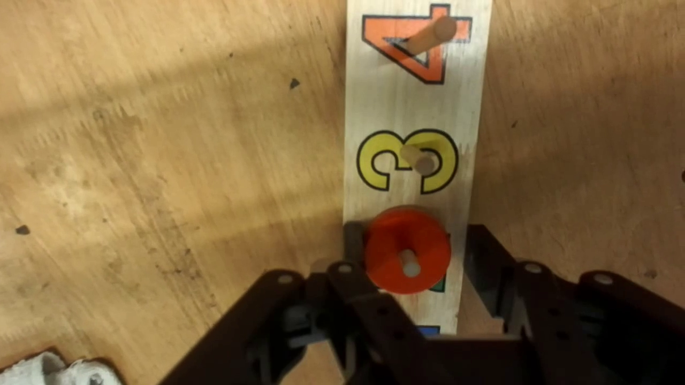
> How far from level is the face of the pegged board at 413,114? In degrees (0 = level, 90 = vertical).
1°
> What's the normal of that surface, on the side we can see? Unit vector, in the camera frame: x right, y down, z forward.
(-0.03, 0.25, -0.97)
